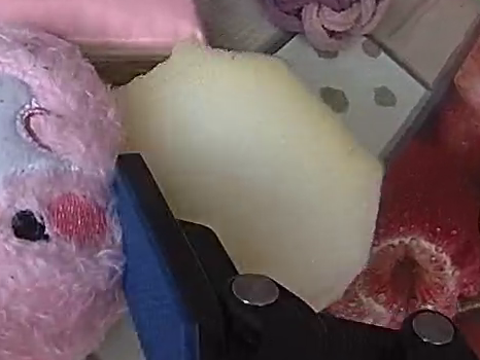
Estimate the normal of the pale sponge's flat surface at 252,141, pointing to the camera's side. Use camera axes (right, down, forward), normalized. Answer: x=0.31, y=-0.45, z=-0.84
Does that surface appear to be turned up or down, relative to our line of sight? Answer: Up.
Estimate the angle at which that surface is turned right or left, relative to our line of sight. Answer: Right by 22 degrees.
